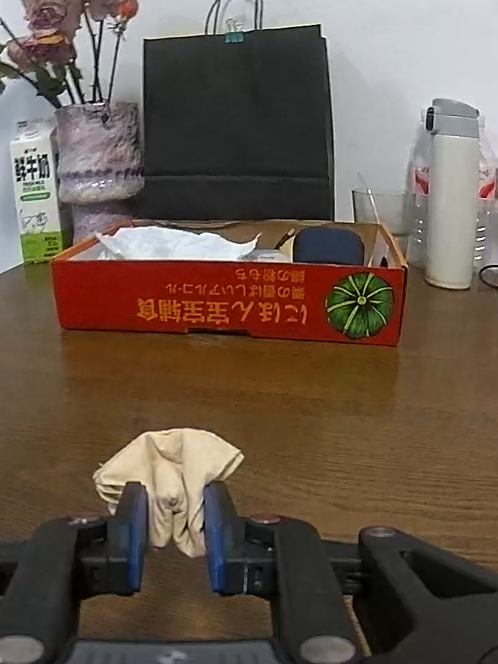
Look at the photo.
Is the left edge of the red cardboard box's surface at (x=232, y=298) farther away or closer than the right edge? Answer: Farther away.
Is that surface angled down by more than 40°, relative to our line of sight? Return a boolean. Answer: False
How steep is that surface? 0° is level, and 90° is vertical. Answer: 86°.
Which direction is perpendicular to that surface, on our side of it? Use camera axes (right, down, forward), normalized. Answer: [-0.14, 0.42, -0.90]
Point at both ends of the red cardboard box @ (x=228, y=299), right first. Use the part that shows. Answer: (x=405, y=313) and (x=50, y=291)
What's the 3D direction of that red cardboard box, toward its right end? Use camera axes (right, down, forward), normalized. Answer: [0.99, 0.07, -0.12]
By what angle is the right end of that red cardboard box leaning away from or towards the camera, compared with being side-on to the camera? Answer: 11° towards.
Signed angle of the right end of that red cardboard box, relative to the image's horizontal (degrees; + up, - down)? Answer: -4
